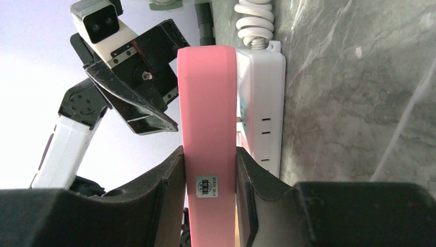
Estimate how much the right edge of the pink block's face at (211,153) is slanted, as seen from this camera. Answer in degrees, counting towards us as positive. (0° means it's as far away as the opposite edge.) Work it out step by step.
Normal (right, down, forward): x=0.00, y=0.32, z=-0.95
Result: 2
